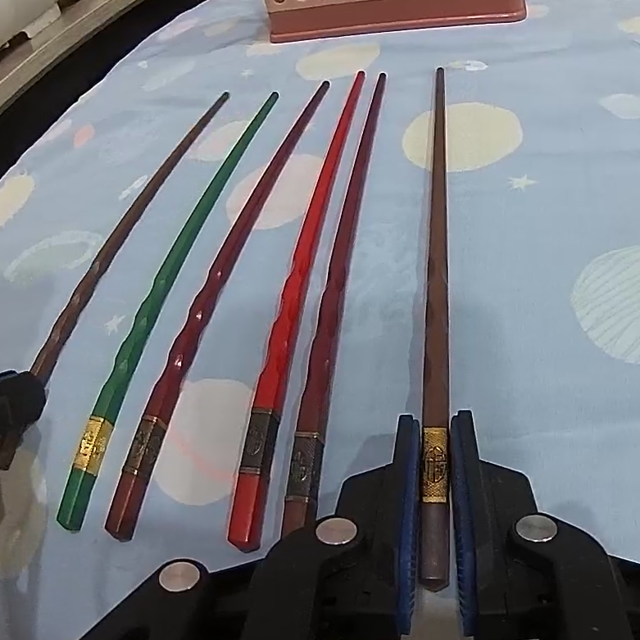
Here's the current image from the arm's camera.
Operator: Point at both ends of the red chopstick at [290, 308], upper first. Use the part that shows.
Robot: [362, 72] and [241, 550]
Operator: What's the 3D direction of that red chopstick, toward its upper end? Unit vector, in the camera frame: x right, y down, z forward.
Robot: x=0.17, y=-0.81, z=0.56
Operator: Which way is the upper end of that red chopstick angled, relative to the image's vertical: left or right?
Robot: right
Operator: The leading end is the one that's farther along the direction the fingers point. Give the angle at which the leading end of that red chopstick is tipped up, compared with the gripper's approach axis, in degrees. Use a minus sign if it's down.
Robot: 38
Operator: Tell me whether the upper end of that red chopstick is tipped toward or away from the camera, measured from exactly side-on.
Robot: away from the camera
